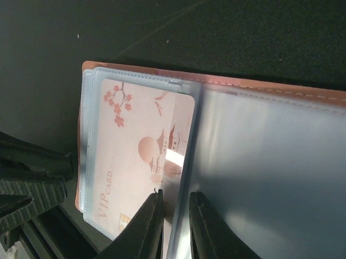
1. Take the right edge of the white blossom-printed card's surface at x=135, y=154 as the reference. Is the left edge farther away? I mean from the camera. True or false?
True
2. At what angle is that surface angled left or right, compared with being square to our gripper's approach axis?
33 deg left
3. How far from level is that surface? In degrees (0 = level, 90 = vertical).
2 deg
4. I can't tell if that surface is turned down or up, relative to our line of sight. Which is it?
Down
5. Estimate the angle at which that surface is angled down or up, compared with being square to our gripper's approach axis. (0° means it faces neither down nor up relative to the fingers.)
20 deg up
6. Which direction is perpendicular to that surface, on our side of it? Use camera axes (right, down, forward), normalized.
(-0.54, 0.10, -0.84)
